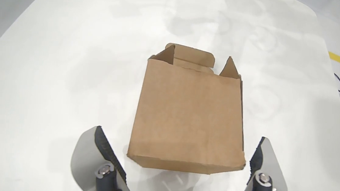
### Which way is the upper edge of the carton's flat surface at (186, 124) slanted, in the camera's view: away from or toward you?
Away

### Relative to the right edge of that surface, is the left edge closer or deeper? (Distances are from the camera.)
Closer

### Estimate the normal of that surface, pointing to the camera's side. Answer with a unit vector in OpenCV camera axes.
x=0.09, y=-0.54, z=-0.83

